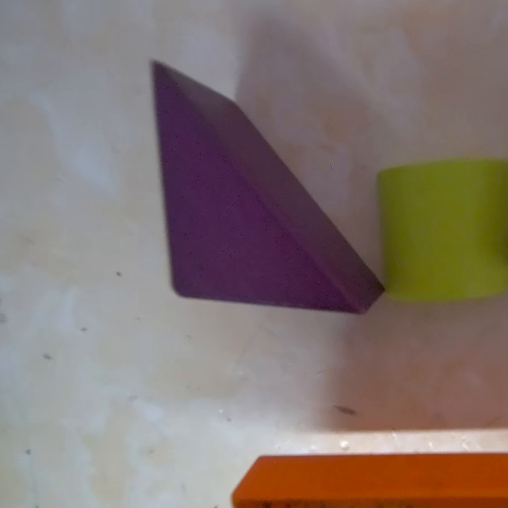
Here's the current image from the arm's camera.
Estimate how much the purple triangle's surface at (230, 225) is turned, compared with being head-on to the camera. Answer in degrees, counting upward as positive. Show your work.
Normal (right, down, forward): (-0.43, 0.08, -0.90)
Result: -1
